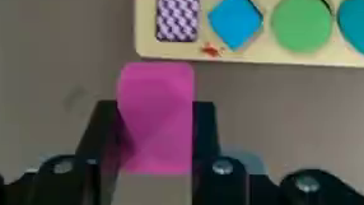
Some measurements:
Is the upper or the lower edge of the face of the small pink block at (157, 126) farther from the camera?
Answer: lower
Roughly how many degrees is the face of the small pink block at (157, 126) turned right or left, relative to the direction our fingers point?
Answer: 1° right
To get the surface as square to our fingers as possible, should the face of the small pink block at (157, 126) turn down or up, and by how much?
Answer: turn it 2° up
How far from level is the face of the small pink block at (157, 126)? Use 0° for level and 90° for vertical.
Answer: 8°
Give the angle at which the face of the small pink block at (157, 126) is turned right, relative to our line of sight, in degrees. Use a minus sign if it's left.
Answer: -4
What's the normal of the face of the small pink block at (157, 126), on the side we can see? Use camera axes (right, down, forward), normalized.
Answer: x=-0.01, y=0.41, z=-0.91
